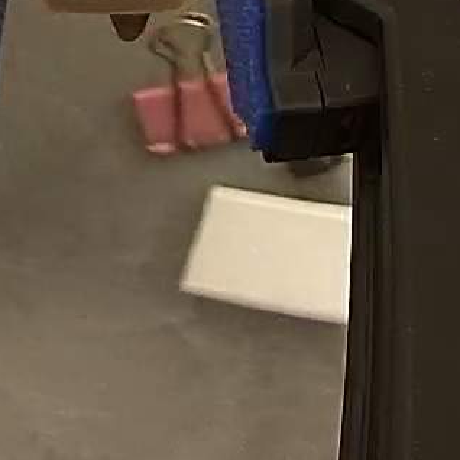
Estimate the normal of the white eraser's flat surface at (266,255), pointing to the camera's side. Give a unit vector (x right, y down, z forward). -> (-0.12, -0.02, -0.99)
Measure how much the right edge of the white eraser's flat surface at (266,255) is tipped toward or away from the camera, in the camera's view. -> toward the camera by 5°
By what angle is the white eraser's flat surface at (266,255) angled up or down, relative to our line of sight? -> 0°
